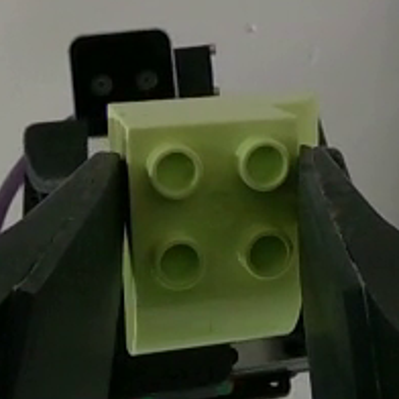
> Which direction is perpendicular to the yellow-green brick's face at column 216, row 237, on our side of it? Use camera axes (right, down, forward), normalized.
[0.12, 0.21, -0.97]
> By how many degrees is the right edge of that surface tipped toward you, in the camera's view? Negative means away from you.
-8
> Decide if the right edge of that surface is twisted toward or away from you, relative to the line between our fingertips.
Away from me.
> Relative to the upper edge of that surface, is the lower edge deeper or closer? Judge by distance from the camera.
Deeper.
